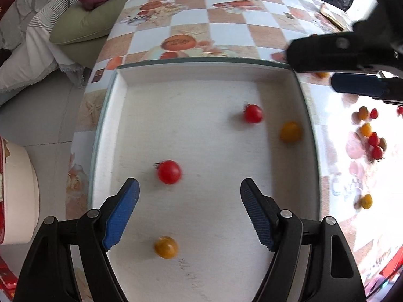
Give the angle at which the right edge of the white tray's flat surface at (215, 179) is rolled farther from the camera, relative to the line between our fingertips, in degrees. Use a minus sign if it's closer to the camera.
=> -6
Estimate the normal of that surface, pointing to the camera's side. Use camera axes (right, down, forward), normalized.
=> x=-0.03, y=-0.24, z=-0.97
